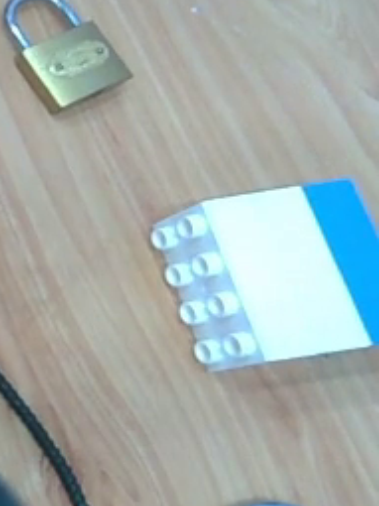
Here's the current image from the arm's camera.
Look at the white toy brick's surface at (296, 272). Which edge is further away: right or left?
Right.
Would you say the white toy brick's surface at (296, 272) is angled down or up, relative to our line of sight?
Up.
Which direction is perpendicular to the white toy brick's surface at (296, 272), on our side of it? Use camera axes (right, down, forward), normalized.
(0.54, -0.28, -0.80)
